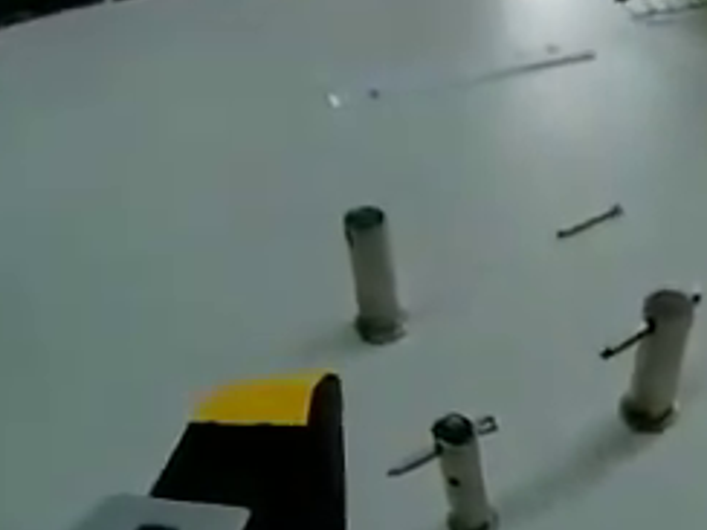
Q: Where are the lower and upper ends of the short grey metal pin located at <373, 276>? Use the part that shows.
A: <383, 343> and <364, 208>
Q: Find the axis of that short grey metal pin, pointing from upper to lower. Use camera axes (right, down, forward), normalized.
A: [0.11, 0.79, 0.60]
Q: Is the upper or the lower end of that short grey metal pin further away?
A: lower
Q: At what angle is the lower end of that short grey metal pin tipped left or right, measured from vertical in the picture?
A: right by 8°
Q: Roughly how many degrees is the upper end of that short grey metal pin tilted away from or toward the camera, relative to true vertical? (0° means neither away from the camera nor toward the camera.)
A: away by 1°
